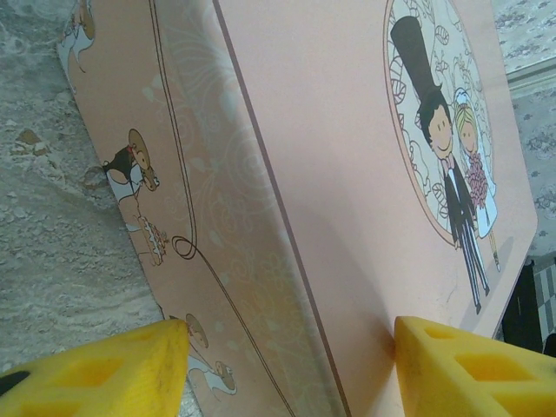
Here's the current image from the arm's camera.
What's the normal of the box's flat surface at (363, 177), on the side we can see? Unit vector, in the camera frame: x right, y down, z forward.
[0.68, -0.13, -0.72]

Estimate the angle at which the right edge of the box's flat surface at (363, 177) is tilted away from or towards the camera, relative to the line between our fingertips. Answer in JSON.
{"direction": "away", "degrees": 44}

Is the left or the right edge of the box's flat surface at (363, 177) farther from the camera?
The right edge.

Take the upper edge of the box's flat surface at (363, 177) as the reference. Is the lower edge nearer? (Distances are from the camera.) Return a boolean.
True

